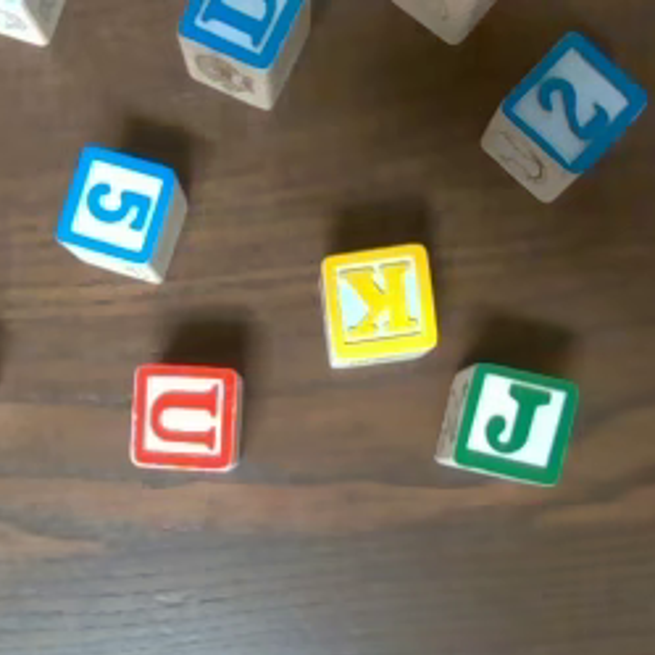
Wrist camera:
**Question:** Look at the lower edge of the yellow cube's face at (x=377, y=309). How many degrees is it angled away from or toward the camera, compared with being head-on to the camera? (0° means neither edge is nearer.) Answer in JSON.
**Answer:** {"direction": "toward", "degrees": 8}

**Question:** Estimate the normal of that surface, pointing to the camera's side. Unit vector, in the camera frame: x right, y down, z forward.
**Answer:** (0.01, -0.12, -0.99)

